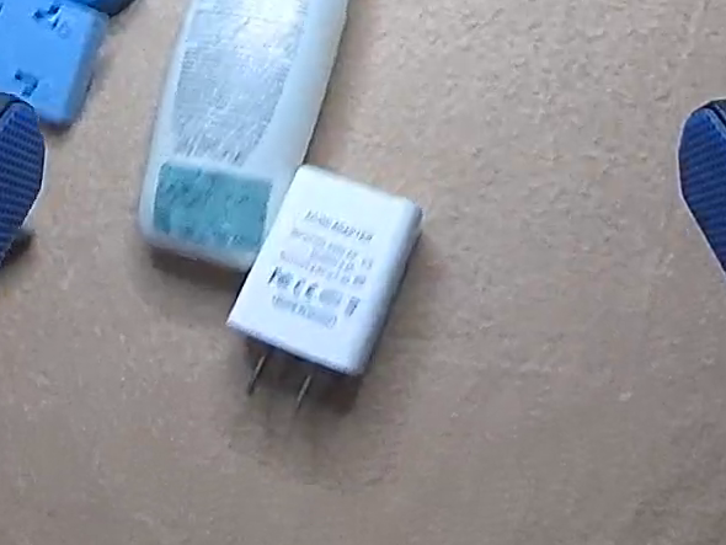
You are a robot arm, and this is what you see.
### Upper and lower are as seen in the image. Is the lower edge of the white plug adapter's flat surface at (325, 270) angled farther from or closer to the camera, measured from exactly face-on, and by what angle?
9 deg closer.

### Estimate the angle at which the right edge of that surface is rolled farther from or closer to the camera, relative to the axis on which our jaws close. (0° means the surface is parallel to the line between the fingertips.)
5 deg closer.

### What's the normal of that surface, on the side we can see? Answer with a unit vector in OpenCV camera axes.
(-0.08, -0.16, -0.98)

